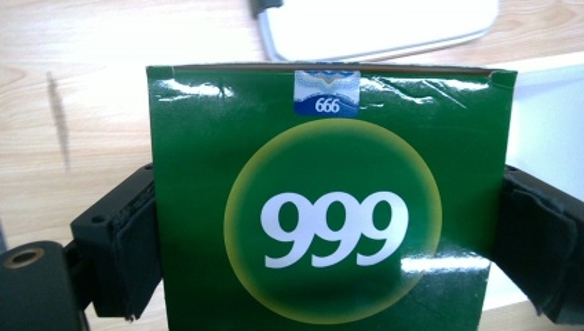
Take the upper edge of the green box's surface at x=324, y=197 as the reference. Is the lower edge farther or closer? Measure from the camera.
farther
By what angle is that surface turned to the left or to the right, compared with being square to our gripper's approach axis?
4 degrees to the right
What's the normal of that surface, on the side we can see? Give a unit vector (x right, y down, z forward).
(0.06, 0.18, -0.98)
